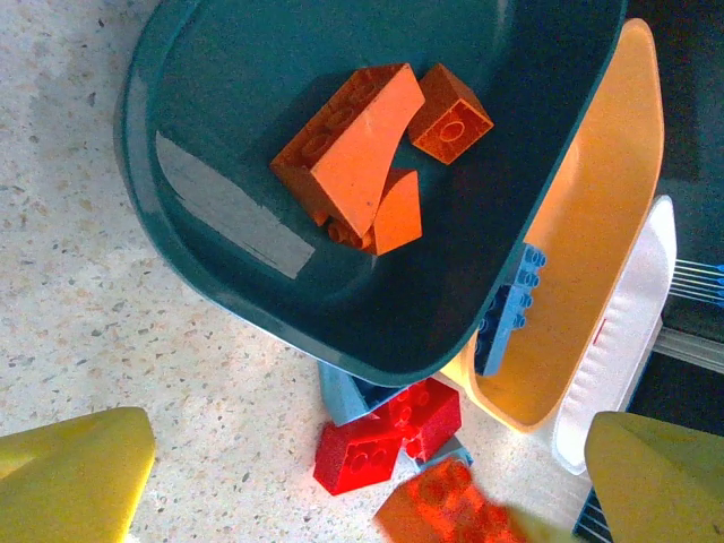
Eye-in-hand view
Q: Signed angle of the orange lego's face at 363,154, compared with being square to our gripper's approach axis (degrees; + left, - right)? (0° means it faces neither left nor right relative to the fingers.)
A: -42
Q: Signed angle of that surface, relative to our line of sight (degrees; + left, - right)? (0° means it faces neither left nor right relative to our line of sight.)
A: -41
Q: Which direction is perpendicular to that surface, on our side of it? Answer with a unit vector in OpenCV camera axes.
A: [0.65, 0.25, -0.72]
